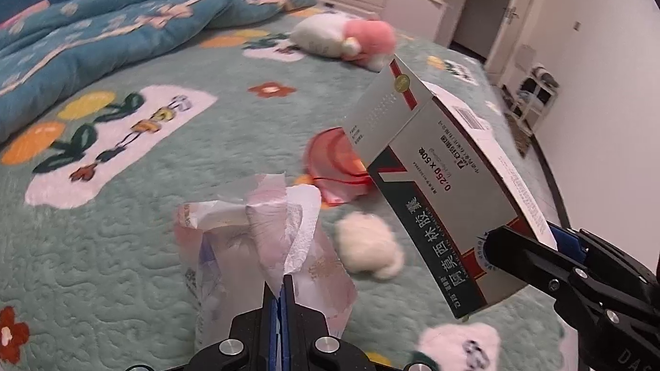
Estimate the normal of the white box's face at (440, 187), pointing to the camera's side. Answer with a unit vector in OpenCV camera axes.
(-0.73, 0.08, -0.68)

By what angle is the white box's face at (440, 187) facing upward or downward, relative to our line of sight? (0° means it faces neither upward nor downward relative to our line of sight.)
Downward by 4 degrees.

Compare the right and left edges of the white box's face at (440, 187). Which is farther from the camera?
The left edge.

